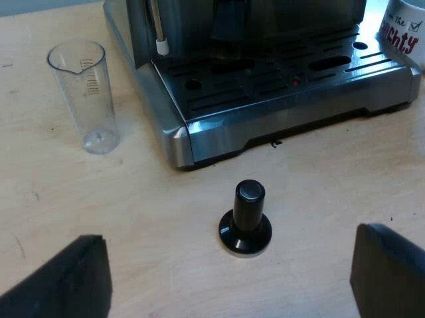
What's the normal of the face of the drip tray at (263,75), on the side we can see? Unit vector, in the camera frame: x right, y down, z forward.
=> x=0.02, y=-0.69, z=-0.73
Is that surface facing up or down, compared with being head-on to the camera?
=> up
